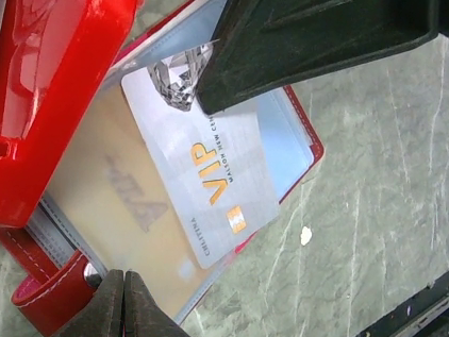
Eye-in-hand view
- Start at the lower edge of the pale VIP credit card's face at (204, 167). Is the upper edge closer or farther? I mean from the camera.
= Farther
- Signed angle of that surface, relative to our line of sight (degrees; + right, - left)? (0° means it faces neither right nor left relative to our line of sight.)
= 39
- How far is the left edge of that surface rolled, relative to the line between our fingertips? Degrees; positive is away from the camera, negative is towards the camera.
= -30
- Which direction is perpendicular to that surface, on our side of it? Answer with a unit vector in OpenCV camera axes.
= [0.66, -0.11, -0.74]
